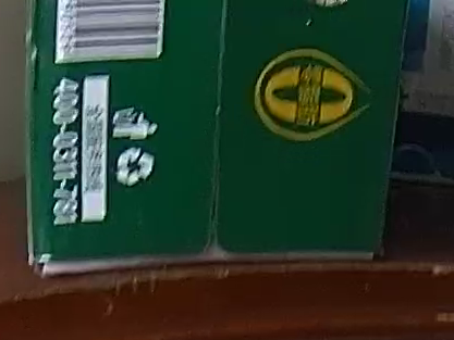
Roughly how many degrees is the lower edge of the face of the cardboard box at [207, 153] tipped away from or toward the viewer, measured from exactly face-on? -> 4 degrees away from the viewer
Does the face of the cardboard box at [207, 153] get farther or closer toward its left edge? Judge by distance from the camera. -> Closer
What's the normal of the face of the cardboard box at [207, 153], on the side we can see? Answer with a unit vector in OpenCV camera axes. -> [0.18, 0.10, -0.98]
